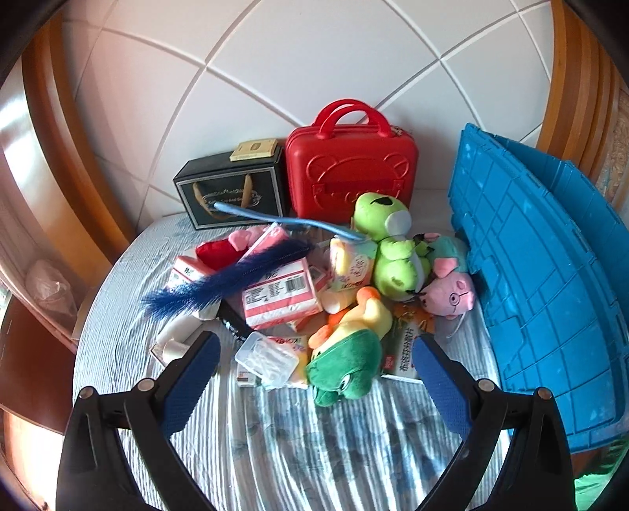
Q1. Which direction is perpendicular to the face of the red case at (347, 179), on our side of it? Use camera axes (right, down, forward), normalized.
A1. (0.09, 0.67, -0.73)

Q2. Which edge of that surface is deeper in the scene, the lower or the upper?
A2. lower

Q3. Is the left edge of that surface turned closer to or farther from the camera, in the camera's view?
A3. closer

